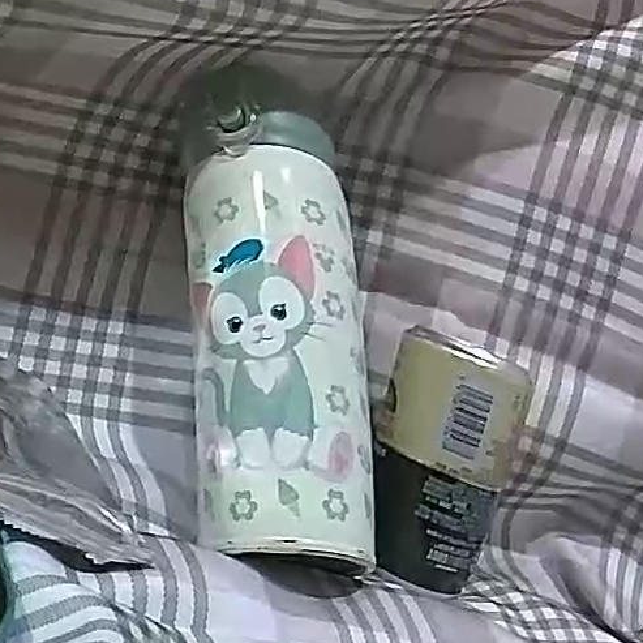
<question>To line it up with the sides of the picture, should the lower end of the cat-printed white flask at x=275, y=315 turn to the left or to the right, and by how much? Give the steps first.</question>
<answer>Ends: lower x=279, y=568; upper x=248, y=65
Result: turn it 4° to the left</answer>
